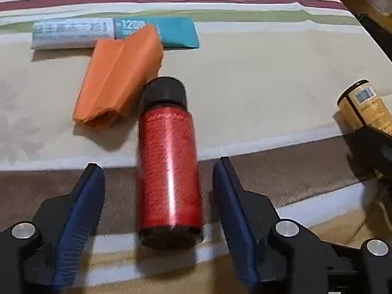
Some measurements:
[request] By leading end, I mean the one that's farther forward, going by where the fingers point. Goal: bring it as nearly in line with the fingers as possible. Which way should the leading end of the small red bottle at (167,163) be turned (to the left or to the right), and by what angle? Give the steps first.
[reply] Ends: upper (165,76); lower (168,249)
Axis, lower to upper (right, down, forward): [-0.07, -0.85, 0.52]
Fingers: [-0.13, -0.43, 0.89]
Result: turn it left by 1°
